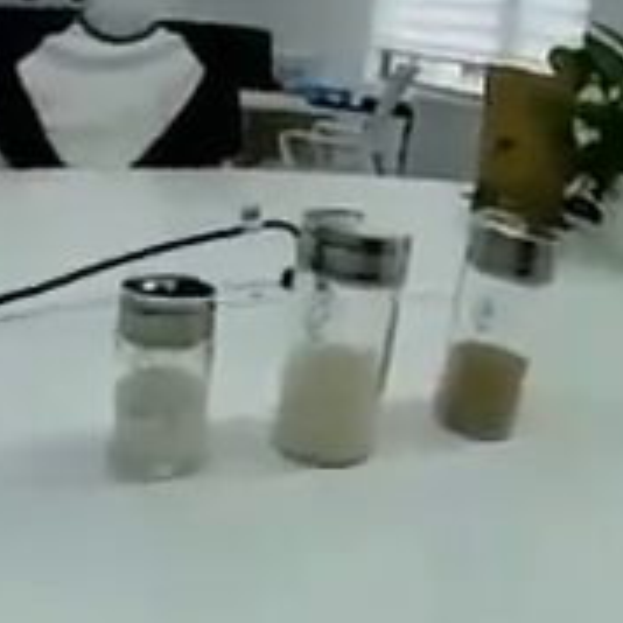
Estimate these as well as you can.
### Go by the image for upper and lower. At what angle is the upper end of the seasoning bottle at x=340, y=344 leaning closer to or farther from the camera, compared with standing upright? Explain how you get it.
Ends: upper x=357, y=222; lower x=321, y=466
Axis, lower to upper (right, down, forward): [0.12, -0.94, -0.33]
Up: [0.14, -0.93, -0.33]
Result: 0 deg.

